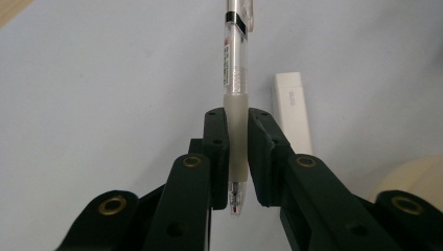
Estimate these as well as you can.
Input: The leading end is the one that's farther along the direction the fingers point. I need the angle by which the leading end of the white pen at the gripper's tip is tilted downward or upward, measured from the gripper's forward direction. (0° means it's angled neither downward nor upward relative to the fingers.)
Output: 70 deg upward
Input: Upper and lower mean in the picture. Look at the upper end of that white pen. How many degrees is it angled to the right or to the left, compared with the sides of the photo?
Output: 1 deg to the left
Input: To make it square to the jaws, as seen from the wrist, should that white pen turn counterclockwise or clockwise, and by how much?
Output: turn it 1 deg clockwise
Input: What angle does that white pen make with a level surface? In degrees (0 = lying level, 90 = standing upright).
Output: 14 deg
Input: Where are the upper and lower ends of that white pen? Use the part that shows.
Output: (235, 0) and (238, 215)
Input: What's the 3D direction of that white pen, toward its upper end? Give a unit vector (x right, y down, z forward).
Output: (-0.01, -1.00, 0.05)
